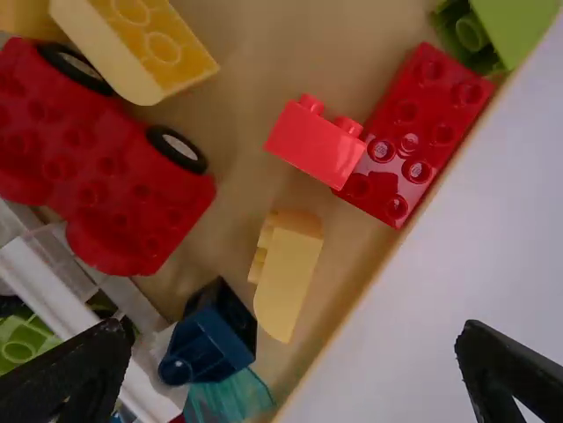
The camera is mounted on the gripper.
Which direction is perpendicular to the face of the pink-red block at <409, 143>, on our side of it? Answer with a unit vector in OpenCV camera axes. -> [-0.05, 0.27, -0.96]
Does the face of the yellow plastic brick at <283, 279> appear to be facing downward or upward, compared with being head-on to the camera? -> Down
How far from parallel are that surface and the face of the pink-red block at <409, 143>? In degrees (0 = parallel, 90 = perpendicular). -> 2 degrees
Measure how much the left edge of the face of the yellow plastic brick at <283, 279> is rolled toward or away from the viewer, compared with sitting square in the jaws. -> 3 degrees away
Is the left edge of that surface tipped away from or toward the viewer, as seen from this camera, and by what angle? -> 4 degrees away
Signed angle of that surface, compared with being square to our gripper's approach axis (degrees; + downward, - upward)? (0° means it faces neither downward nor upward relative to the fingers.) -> -11
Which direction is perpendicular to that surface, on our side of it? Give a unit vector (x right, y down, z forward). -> [-0.07, 0.24, -0.97]
